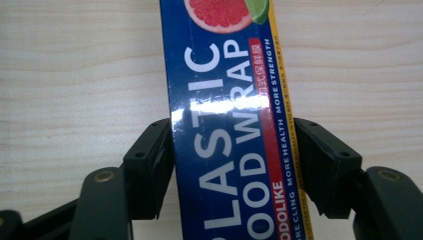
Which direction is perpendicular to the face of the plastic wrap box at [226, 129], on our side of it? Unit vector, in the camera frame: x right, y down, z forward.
x=0.05, y=-0.14, z=-0.99
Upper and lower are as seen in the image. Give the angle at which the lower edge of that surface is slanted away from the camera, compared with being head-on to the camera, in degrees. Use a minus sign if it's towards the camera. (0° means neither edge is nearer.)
-6
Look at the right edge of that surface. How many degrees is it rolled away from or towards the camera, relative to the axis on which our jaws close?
3 degrees away from the camera.
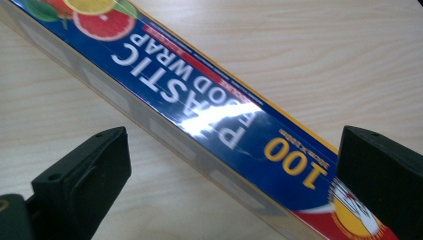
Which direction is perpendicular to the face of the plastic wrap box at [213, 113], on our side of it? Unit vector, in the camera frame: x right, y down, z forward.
x=0.18, y=-0.33, z=-0.93
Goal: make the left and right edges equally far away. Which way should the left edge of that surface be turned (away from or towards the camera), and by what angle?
Turn it 12 degrees away from the camera.
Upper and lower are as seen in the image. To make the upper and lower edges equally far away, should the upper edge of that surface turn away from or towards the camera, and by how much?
Turn it 22 degrees towards the camera.
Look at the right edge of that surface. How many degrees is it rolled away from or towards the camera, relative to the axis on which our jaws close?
10 degrees away from the camera.
